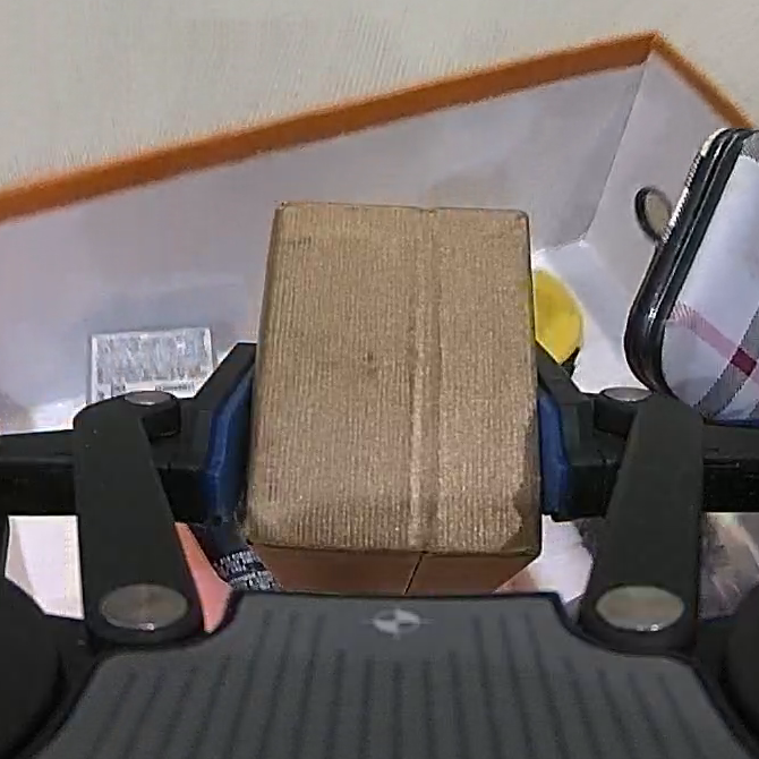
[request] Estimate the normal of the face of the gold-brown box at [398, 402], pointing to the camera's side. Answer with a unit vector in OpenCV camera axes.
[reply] (0.02, -0.31, -0.95)
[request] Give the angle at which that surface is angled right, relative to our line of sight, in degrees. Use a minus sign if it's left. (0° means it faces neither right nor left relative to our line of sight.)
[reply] 2
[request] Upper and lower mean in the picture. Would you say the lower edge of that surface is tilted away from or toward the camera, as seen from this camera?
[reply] Toward.
